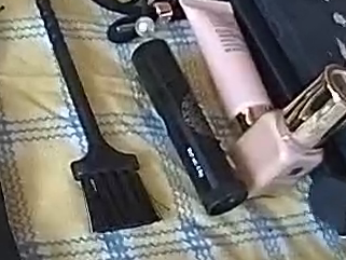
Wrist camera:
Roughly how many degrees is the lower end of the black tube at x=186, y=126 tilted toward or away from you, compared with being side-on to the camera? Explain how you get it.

Ends: lower x=228, y=210; upper x=144, y=41
Axis, upper to lower (right, down, forward): [0.39, 0.81, -0.44]
Result: toward me by 27 degrees

